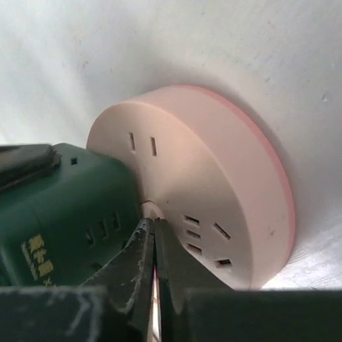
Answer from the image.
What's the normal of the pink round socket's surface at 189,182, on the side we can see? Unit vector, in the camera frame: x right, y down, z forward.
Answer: (-0.67, 0.35, -0.65)
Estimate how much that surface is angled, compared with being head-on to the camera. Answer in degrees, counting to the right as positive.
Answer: -43
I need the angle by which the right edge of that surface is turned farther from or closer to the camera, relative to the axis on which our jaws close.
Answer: 44 degrees closer
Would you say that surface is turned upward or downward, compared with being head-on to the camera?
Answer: Down
